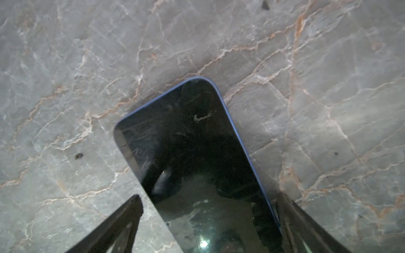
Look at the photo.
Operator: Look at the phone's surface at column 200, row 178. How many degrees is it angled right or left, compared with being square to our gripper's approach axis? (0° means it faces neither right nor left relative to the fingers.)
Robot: Left by 6 degrees
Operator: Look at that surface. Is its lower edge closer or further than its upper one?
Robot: Further
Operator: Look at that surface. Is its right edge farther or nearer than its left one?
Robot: Nearer
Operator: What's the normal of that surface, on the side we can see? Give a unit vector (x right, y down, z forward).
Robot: x=-0.12, y=0.25, z=-0.96
